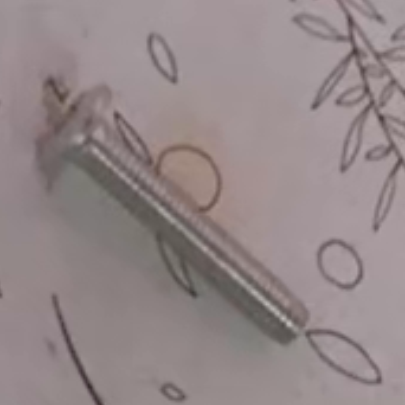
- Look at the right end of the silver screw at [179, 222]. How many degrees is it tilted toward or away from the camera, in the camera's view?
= 7 degrees away
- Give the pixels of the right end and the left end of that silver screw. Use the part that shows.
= [302, 337] and [52, 104]
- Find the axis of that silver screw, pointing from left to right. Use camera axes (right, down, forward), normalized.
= [0.75, 0.65, 0.13]
